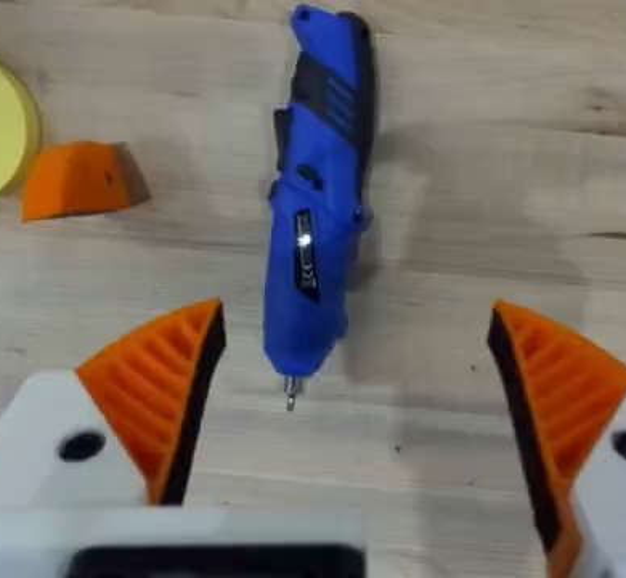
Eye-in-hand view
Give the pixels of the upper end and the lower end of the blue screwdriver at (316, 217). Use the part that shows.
(341, 10) and (293, 410)

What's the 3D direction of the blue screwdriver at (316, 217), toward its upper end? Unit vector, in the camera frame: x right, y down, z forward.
x=0.12, y=-0.98, z=-0.13

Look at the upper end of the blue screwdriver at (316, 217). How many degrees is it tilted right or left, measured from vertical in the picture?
7 degrees right

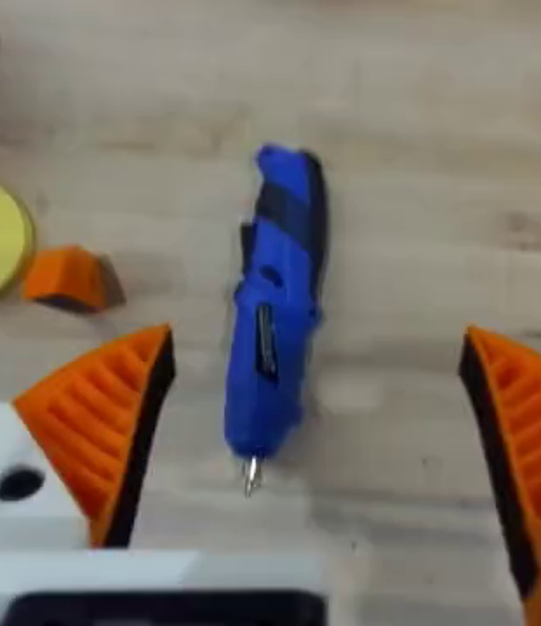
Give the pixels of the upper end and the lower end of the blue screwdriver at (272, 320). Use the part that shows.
(299, 149) and (245, 494)

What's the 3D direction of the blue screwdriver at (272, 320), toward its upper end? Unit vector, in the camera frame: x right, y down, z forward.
x=0.15, y=-0.98, z=0.15

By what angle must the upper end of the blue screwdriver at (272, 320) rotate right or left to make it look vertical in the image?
turn it 9 degrees left

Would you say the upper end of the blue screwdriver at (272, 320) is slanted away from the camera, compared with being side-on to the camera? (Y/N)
Y

